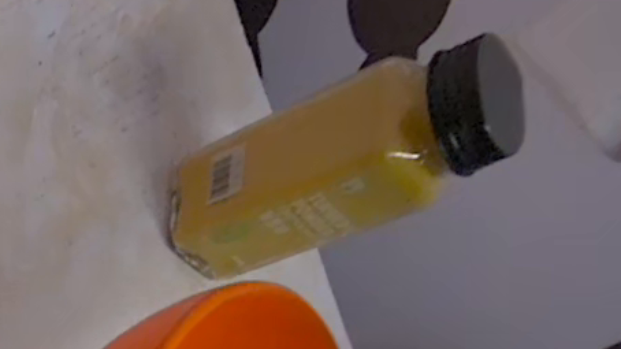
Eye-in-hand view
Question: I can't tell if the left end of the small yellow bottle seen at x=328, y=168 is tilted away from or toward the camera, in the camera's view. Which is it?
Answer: away from the camera

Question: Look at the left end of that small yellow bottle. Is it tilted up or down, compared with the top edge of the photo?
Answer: down

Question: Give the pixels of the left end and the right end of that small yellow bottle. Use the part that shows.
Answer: x=170, y=242 and x=520, y=78

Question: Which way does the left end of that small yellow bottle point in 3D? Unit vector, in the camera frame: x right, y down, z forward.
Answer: (-0.86, 0.34, 0.37)

